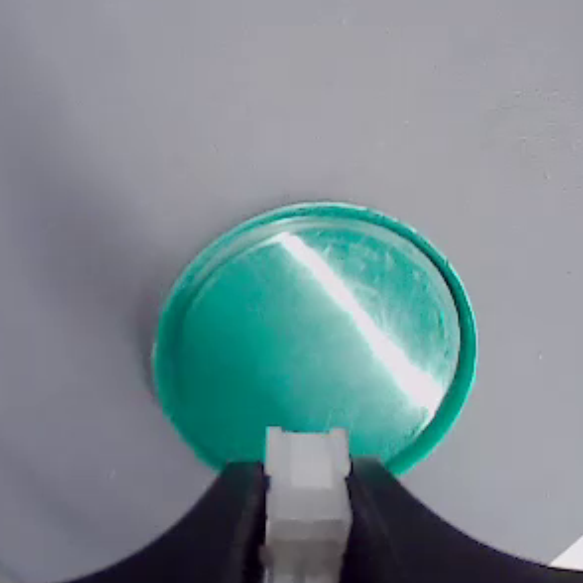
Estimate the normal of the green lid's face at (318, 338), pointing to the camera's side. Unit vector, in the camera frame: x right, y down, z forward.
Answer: x=0.04, y=0.10, z=-0.99
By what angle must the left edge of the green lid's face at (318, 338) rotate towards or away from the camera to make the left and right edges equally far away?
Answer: Turn it 5 deg away from the camera.
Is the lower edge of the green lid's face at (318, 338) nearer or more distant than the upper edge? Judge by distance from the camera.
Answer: More distant.
